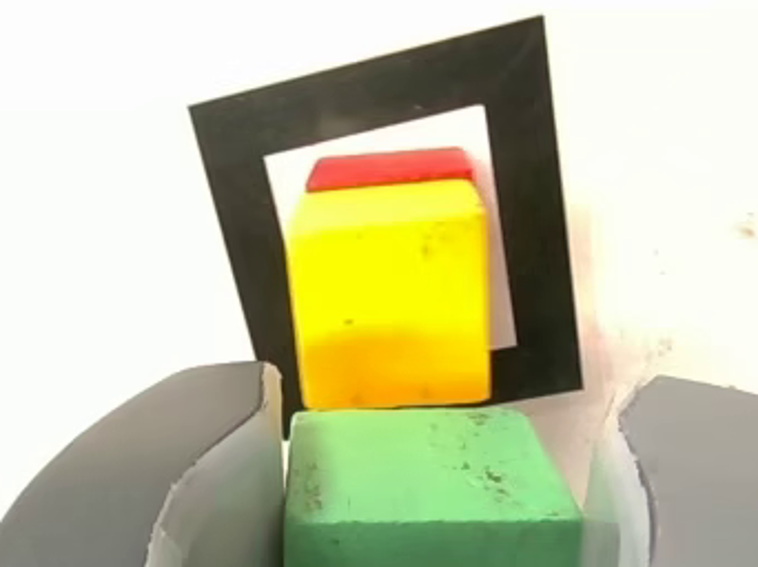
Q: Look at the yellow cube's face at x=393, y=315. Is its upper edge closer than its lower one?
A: yes
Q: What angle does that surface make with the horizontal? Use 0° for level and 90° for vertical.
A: 2°
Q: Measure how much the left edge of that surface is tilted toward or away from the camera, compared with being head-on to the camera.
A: 1° away from the camera
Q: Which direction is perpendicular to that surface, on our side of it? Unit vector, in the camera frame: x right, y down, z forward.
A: x=-0.03, y=0.26, z=-0.97
